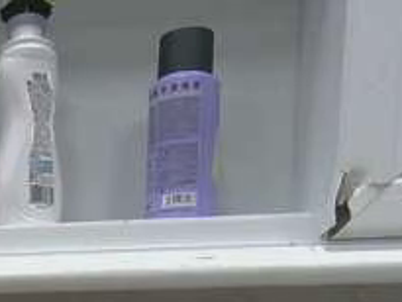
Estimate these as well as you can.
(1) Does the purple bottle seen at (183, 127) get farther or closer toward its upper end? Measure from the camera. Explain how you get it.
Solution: Ends: upper (182, 28); lower (183, 217)
Axis, lower to upper (right, down, forward): [-0.06, -0.96, 0.27]
Result: Farther.
